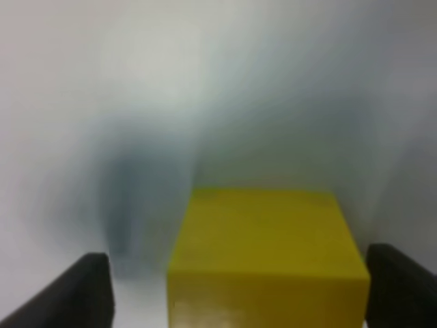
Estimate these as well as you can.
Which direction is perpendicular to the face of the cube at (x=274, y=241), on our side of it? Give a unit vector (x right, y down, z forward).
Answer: (0.00, -0.93, -0.36)
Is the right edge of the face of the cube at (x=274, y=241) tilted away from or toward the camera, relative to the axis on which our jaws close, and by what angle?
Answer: Toward the camera by 1°
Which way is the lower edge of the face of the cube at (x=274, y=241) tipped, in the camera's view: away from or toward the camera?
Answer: Toward the camera
